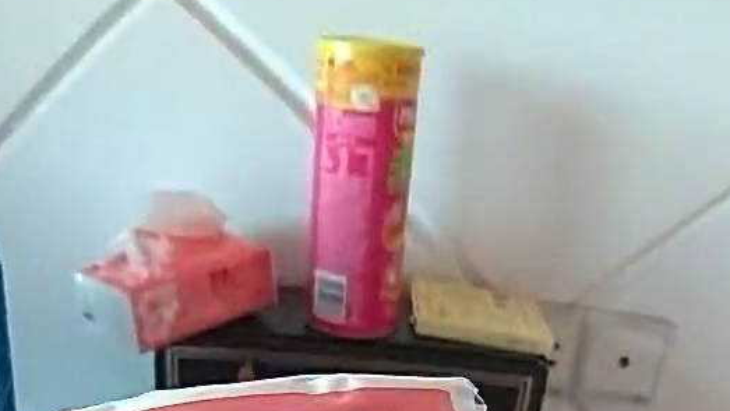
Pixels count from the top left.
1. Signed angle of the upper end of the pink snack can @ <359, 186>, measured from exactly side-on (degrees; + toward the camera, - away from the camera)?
14
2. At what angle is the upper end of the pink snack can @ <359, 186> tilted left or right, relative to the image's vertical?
right by 3°
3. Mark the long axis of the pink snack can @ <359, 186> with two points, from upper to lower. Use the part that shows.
<367, 37> and <350, 336>
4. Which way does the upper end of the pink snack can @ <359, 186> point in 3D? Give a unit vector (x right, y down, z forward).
[0.07, -0.96, -0.26]
